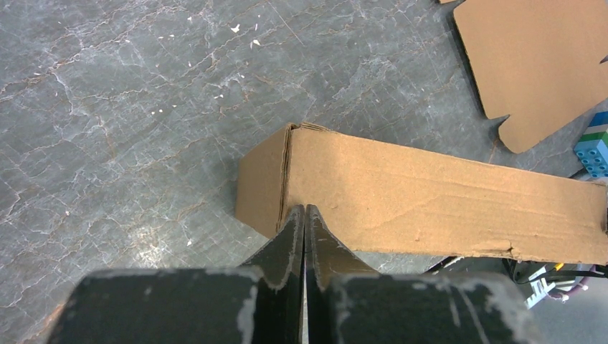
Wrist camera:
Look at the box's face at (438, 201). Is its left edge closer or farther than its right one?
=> Closer
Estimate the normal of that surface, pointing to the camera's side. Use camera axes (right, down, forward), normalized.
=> [0.31, -0.13, -0.94]
